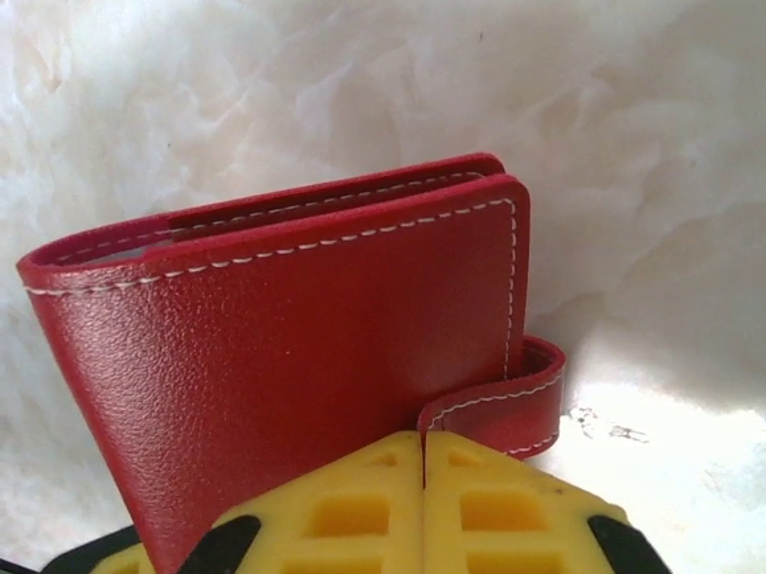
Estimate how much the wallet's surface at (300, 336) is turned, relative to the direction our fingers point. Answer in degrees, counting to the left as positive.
-20

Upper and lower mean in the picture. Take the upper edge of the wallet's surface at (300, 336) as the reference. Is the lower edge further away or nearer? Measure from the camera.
Further away

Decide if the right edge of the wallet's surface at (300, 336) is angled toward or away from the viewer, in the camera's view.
Away

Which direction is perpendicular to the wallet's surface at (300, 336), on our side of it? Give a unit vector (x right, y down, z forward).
[0.28, 0.42, -0.86]

